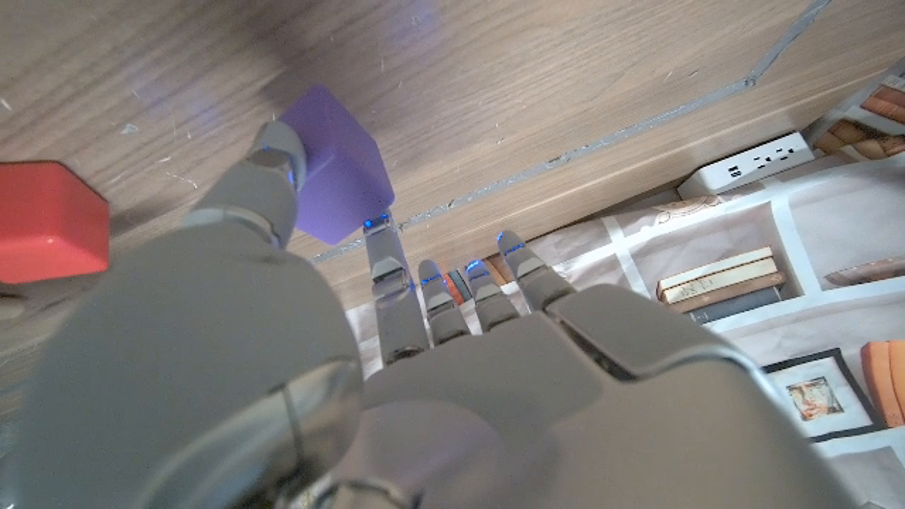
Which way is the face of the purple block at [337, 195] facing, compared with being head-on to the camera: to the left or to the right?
right

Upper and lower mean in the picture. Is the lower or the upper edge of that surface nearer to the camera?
upper

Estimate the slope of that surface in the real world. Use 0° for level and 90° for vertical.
20 degrees

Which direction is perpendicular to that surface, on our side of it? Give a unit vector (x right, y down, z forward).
x=0.35, y=0.74, z=-0.57

